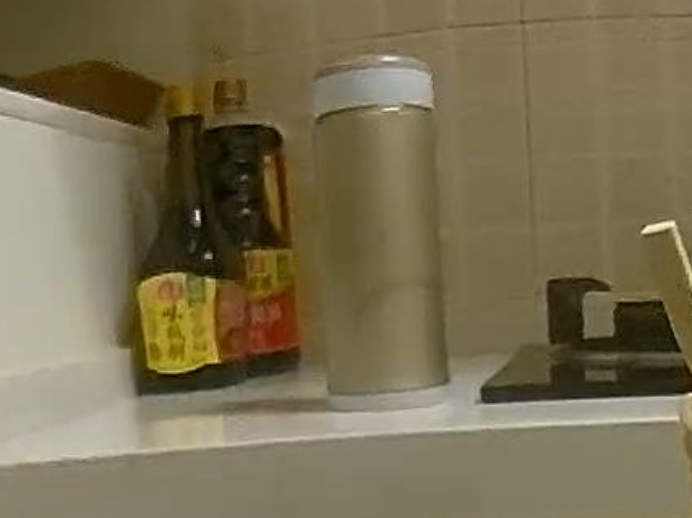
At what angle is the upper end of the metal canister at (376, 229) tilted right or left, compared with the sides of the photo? 1 degree left
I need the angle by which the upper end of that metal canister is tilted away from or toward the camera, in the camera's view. 4 degrees away
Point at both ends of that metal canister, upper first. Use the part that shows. (377, 55) and (380, 404)
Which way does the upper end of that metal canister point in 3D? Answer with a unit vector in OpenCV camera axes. (-0.03, -1.00, 0.04)
